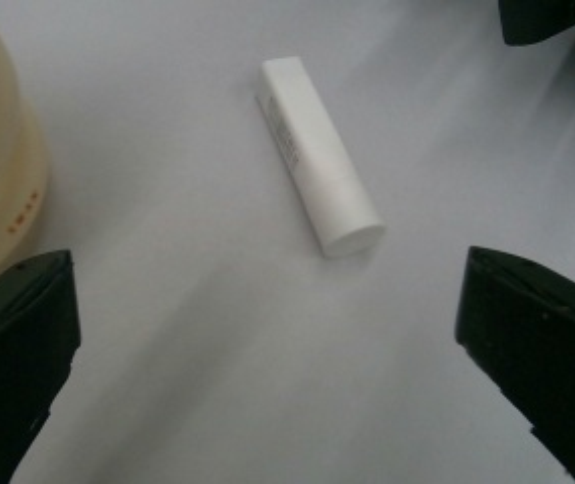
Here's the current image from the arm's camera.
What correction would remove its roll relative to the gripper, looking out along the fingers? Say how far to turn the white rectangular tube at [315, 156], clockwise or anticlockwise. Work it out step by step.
Ends: upper [270, 59]; lower [359, 250]
Axis, lower to upper (right, down, forward): x=-0.33, y=-0.87, z=0.37
Fingers: x=-0.14, y=-0.30, z=0.94
Result: turn it 21 degrees clockwise

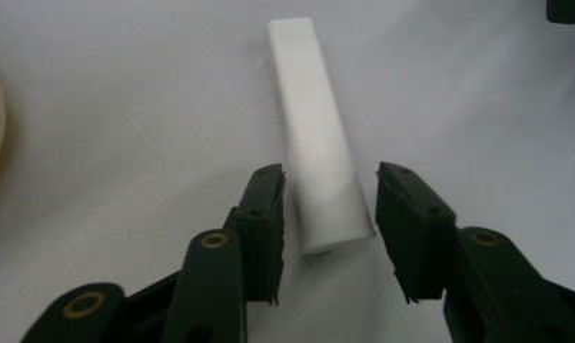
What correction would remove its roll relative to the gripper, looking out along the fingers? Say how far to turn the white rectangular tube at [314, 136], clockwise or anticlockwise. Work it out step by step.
Ends: upper [288, 17]; lower [337, 247]
Axis, lower to upper (right, down, forward): x=-0.16, y=-0.93, z=0.33
Fingers: x=0.04, y=-0.30, z=0.95
Result: turn it 12 degrees clockwise

